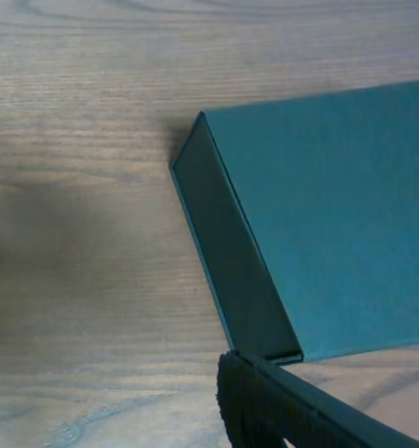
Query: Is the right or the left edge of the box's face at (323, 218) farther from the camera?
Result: the right edge
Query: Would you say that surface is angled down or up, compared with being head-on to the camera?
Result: up
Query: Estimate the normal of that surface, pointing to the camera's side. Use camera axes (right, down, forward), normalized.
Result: x=0.34, y=-0.41, z=-0.84
